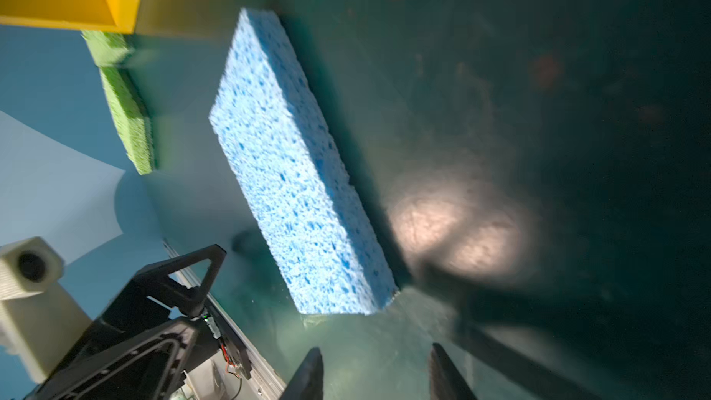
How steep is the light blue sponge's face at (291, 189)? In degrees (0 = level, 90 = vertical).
1°

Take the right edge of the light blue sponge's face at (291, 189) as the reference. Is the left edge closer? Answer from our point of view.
no

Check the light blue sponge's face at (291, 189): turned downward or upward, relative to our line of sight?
down

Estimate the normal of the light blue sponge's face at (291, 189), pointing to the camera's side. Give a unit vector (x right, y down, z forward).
[-0.68, 0.30, -0.67]

